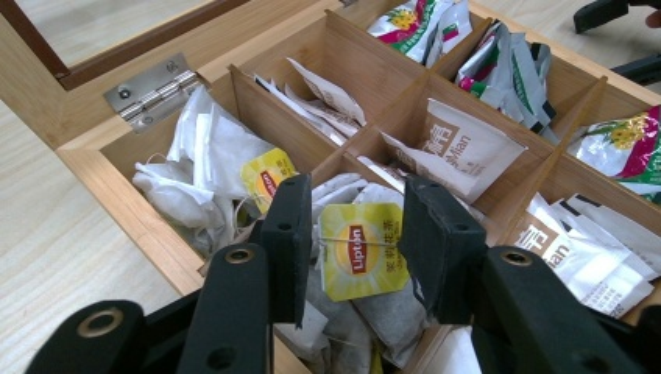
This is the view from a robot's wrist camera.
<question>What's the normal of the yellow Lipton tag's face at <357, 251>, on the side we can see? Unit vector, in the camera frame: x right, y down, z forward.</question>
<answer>[0.41, -0.08, -0.91]</answer>
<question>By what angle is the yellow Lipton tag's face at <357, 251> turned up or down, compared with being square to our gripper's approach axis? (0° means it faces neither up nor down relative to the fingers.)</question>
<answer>23 deg up</answer>
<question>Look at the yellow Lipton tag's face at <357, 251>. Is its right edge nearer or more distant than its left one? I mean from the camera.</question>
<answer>More distant</answer>
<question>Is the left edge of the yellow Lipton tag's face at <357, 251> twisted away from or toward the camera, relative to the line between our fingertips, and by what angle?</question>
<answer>24 deg toward</answer>
